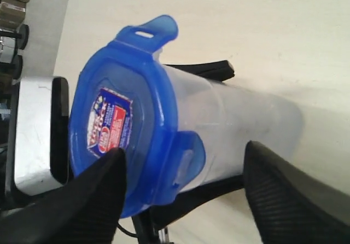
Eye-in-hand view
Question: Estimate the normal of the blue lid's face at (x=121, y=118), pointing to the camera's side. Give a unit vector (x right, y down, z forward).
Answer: x=-0.70, y=0.02, z=-0.71

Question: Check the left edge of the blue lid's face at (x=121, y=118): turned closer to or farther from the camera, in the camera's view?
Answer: farther from the camera

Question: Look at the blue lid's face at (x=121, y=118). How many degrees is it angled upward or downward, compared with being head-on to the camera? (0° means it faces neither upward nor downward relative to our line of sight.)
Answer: 0 deg

